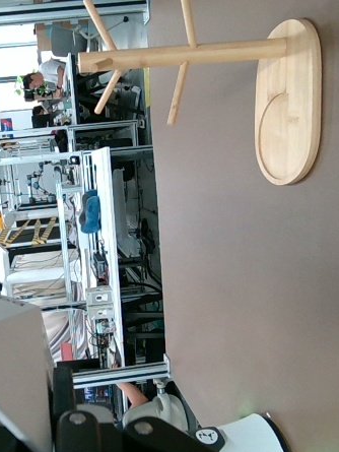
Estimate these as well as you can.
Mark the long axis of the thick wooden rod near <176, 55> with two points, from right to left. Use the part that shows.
<286, 49> and <78, 62>
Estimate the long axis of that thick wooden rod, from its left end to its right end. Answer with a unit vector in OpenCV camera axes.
(0.95, -0.09, 0.31)
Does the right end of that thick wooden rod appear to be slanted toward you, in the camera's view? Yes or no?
No
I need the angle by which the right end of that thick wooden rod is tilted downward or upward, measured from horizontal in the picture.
Up by 4 deg
